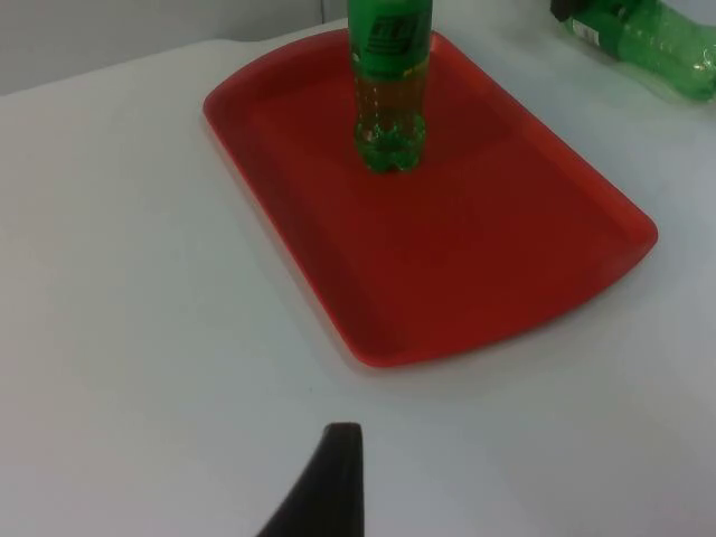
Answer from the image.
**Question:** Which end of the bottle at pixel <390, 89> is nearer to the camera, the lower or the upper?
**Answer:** Upper.

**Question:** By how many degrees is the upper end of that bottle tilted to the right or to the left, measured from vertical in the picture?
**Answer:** Right by 2 degrees.

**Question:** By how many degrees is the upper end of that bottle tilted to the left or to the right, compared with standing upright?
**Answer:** Right by 1 degree.

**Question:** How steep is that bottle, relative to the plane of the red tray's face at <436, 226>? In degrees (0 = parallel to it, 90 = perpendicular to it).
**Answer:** 83 degrees.

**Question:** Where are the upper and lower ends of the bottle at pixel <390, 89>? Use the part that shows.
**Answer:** <392, 0> and <387, 171>

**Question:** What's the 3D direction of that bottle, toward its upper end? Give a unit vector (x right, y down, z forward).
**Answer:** [-0.02, -0.56, -0.83]

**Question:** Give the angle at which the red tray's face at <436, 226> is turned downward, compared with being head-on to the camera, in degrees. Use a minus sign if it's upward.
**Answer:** -45

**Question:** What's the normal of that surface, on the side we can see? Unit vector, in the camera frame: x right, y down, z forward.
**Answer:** [-0.03, -0.66, -0.75]

